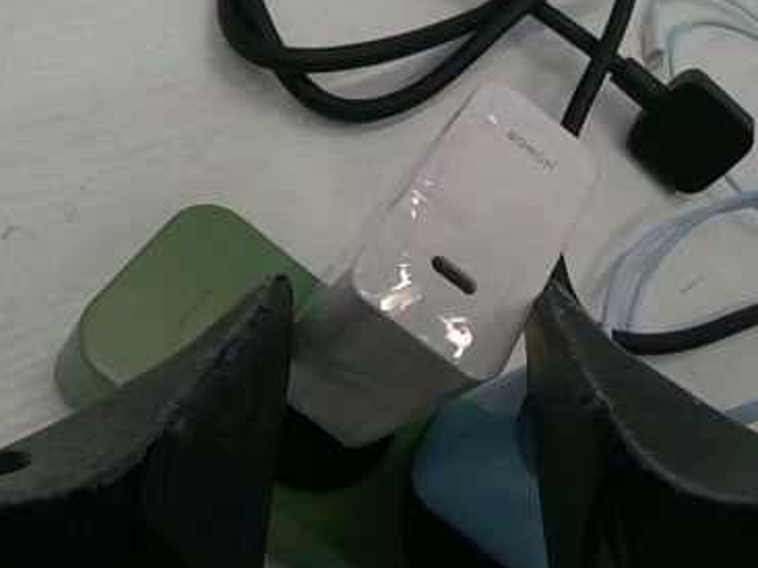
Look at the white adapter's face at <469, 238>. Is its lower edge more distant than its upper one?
no
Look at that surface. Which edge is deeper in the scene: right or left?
right
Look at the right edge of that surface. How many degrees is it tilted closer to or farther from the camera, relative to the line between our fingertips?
farther by 23°
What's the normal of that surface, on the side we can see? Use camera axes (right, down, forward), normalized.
x=0.32, y=-0.34, z=-0.88
